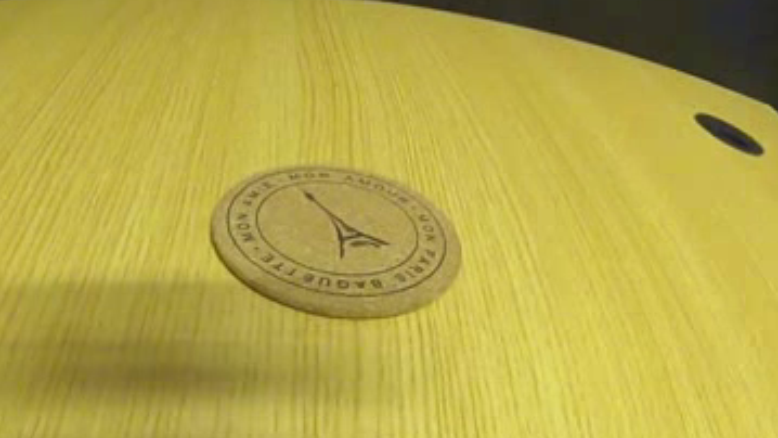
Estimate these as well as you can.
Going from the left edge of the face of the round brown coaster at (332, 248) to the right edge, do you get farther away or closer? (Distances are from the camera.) farther away
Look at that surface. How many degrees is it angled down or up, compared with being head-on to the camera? up by 50°
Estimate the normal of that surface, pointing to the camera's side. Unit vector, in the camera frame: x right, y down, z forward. x=0.20, y=-0.79, z=-0.58
